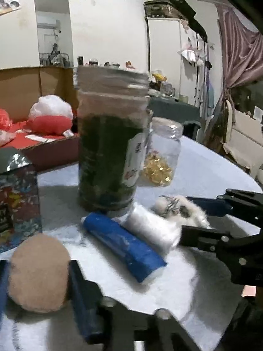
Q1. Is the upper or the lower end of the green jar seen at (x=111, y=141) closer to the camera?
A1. Upper

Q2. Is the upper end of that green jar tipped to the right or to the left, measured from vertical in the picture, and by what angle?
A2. Right by 4 degrees

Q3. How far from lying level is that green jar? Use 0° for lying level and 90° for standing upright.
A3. 87 degrees

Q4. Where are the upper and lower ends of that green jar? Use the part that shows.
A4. (x=113, y=67) and (x=102, y=216)

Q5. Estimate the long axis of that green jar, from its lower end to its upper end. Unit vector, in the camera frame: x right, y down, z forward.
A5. x=0.19, y=-0.88, z=-0.43

